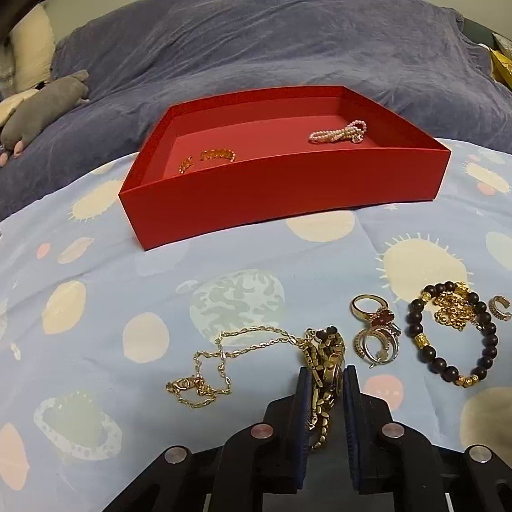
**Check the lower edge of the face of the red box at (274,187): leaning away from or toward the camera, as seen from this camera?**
Away from the camera.

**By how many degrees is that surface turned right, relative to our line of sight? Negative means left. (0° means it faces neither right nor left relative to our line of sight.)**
12

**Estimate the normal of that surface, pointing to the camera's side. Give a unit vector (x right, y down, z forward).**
[0.16, 0.68, -0.72]

